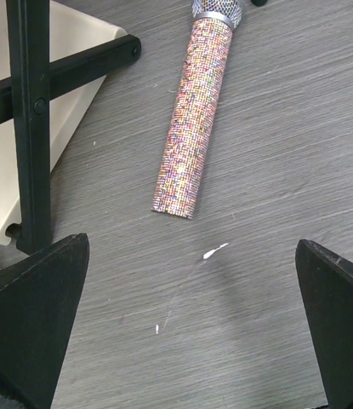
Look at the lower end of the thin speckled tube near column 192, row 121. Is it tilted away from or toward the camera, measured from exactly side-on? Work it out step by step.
Ends: lower column 172, row 214; upper column 215, row 18
Axis, upper to lower (right, down, forward): x=-0.21, y=0.97, z=-0.09
Result: Toward the camera

